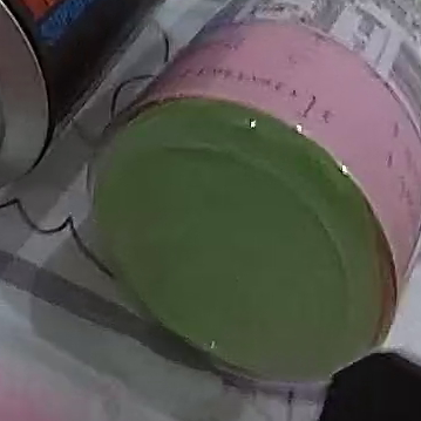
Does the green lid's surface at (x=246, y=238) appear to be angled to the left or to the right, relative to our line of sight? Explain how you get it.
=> Normal (right, down, forward): x=-0.42, y=0.55, z=-0.72
Result: left
